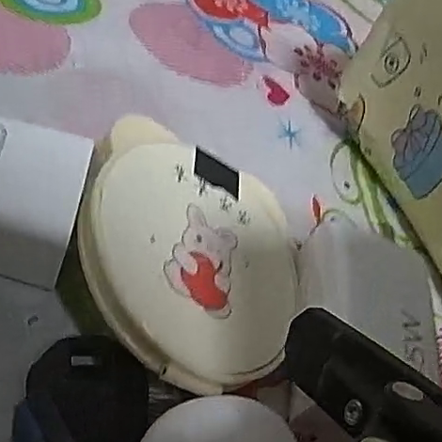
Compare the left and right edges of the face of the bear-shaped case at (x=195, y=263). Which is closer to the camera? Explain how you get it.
Normal (right, down, forward): [0.59, -0.51, -0.62]
Result: The left edge.

